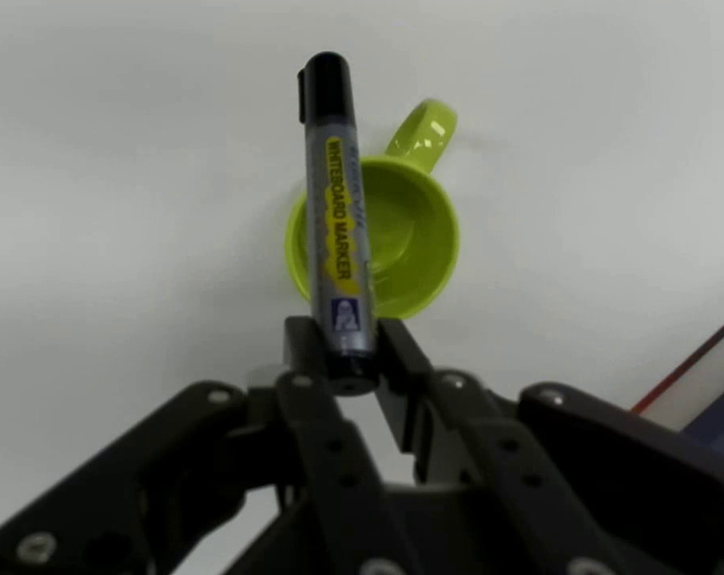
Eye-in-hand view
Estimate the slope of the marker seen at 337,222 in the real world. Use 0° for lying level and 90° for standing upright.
43°

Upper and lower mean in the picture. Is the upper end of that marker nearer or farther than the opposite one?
farther

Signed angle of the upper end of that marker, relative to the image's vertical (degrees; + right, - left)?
-5

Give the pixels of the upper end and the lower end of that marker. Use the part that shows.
321,52 and 352,382

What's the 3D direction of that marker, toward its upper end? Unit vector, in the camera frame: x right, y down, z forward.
[-0.10, -0.88, 0.47]

